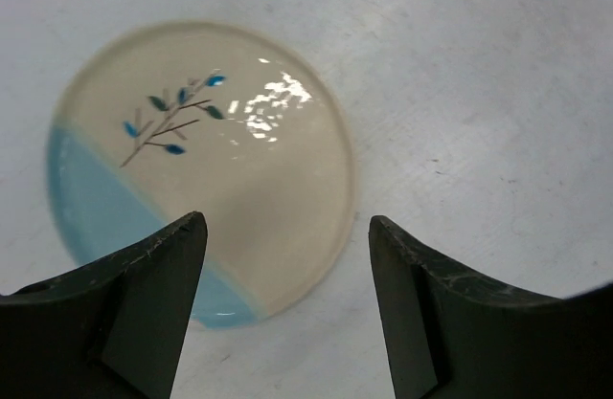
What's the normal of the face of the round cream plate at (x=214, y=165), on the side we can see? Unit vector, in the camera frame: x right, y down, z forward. [0.02, 0.18, -0.98]
